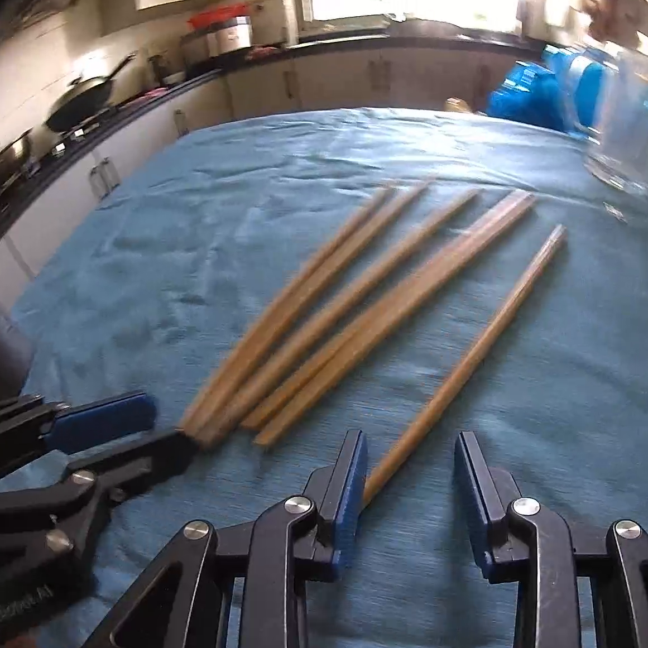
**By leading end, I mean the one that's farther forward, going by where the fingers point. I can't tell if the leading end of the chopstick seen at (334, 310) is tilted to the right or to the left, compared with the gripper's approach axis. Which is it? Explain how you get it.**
Ends: right (476, 189); left (204, 443)
Axis, left to right (right, down, forward): x=0.68, y=-0.64, z=0.35
Fingers: x=0.24, y=-0.18, z=0.95
Result: right

